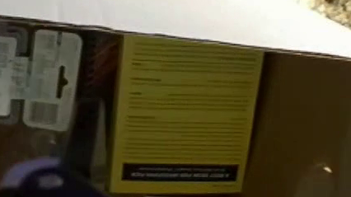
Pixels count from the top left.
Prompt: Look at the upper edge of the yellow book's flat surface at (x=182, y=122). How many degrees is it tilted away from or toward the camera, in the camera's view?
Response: Toward the camera by 24°

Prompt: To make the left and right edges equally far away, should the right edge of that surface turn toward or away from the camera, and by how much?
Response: Turn it toward the camera by 13°

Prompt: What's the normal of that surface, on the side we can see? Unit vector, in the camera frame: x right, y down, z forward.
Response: x=0.20, y=0.36, z=-0.91

